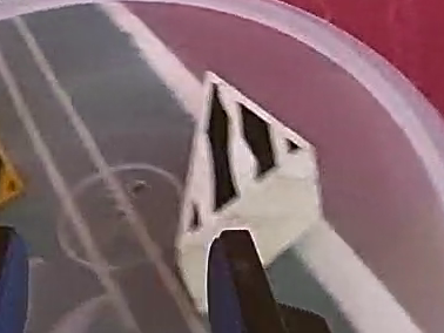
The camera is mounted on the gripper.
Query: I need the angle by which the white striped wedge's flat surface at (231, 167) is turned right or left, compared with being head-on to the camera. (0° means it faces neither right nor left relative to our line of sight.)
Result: Left by 11°
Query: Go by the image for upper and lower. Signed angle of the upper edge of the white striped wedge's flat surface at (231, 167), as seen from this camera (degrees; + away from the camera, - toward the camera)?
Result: 38
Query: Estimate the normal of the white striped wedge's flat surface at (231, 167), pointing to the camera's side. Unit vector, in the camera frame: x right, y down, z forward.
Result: (-0.16, -0.61, -0.77)
